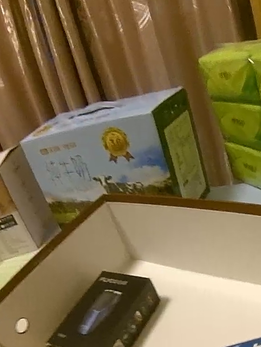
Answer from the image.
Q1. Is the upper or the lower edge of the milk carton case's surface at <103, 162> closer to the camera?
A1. upper

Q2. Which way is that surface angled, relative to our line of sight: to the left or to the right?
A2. left

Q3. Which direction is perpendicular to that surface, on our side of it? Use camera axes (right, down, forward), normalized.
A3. (-0.45, 0.47, -0.76)

